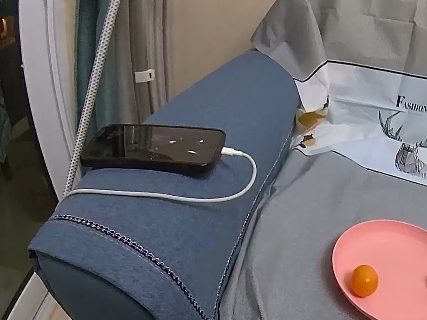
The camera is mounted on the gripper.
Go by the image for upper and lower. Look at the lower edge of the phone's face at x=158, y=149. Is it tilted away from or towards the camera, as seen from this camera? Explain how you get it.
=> Normal (right, down, forward): (0.01, -0.82, -0.57)
Result: towards
